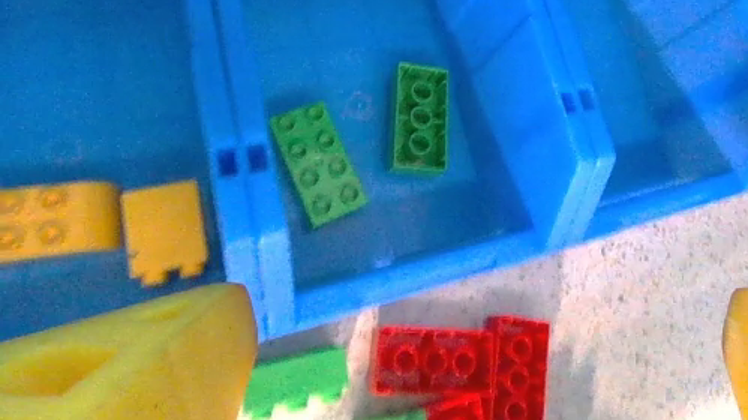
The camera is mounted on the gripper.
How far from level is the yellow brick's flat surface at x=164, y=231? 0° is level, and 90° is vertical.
2 degrees.

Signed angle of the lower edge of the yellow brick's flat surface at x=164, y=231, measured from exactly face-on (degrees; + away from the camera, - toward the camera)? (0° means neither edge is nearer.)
-7

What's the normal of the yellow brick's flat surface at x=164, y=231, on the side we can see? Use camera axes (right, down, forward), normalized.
[0.19, -0.14, -0.97]

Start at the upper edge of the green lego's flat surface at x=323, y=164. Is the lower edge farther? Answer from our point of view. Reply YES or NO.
NO

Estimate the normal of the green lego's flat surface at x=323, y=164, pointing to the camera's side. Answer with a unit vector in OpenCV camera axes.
[0.18, -0.14, -0.97]

